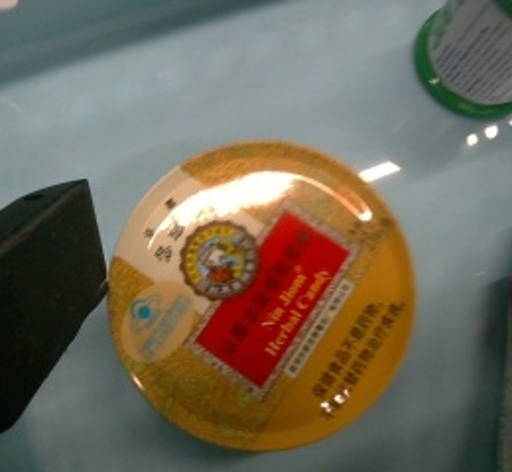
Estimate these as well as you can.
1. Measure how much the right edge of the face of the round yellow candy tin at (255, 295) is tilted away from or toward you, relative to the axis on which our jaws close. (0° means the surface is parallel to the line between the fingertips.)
away by 1 deg
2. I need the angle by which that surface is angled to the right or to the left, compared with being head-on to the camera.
left by 3 deg
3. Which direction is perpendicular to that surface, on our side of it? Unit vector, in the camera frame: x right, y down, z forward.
(-0.05, -0.14, -0.99)
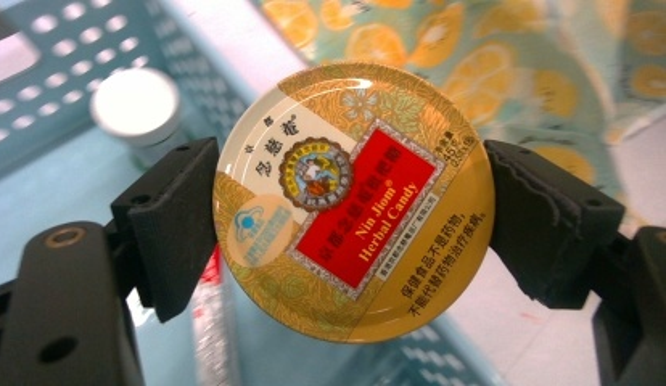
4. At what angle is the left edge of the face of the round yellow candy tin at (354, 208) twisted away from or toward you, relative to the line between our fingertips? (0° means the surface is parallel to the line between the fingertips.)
0 deg
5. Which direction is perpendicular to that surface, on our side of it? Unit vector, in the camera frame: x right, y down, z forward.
(0.02, 0.03, -1.00)
